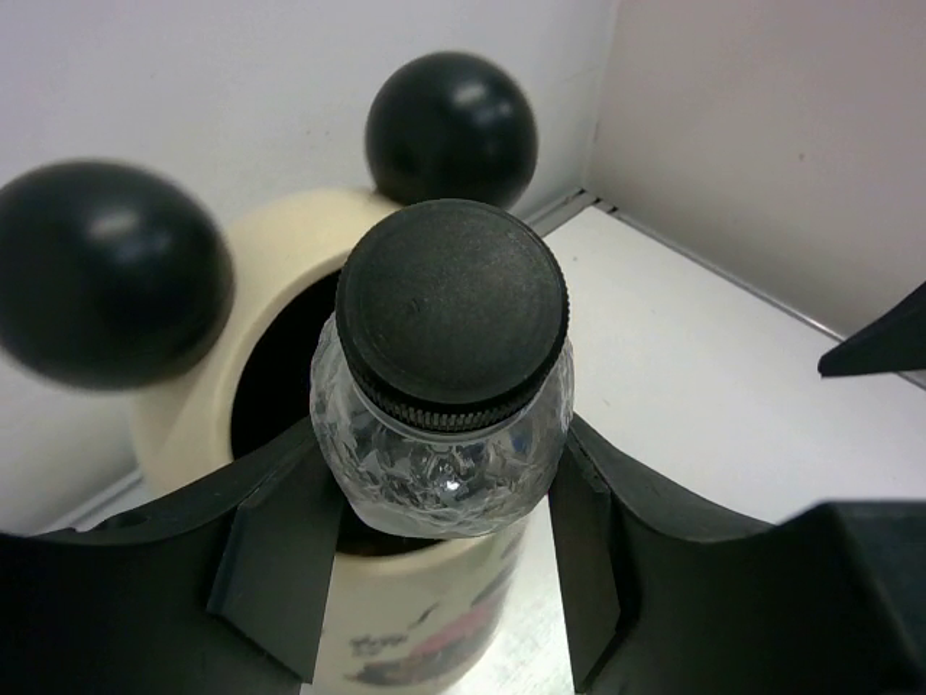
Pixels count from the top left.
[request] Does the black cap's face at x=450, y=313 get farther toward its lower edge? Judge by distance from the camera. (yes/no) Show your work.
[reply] Normal (right, down, forward): [0.00, -0.38, -0.93]
Result: No.
